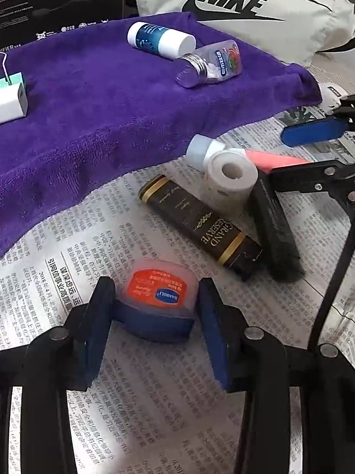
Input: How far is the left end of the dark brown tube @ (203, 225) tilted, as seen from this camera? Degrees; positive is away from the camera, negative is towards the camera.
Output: 10
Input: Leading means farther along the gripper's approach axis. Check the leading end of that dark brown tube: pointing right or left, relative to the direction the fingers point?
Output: left
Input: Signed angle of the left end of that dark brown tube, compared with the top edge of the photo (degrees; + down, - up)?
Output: -38
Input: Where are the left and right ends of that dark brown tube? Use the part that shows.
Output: (146, 182) and (260, 270)
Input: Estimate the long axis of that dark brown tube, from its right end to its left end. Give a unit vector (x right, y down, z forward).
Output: x=-0.76, y=-0.61, z=0.22
